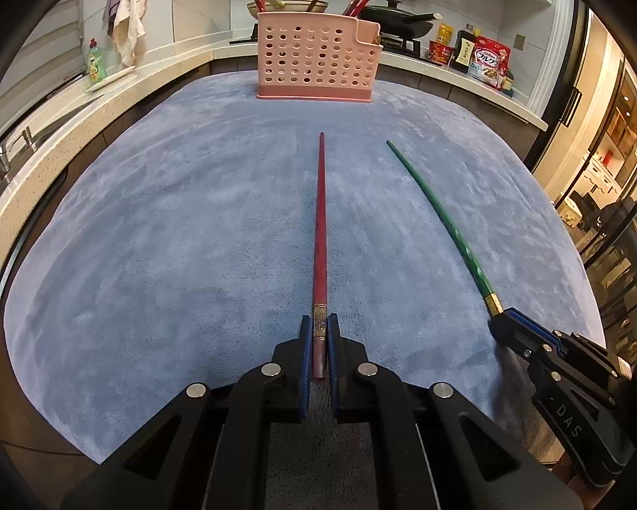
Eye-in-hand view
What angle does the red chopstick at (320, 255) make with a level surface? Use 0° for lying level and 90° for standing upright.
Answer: 1°
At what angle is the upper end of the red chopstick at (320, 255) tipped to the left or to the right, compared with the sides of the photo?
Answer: 1° right
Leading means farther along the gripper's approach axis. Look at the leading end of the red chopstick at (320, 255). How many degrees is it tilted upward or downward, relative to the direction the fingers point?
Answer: 39° up
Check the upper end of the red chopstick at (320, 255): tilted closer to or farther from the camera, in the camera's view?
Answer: Farther
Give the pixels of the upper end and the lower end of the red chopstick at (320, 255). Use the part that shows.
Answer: (321, 132) and (319, 378)
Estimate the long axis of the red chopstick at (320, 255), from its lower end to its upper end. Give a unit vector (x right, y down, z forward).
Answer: [0.01, -0.81, 0.59]
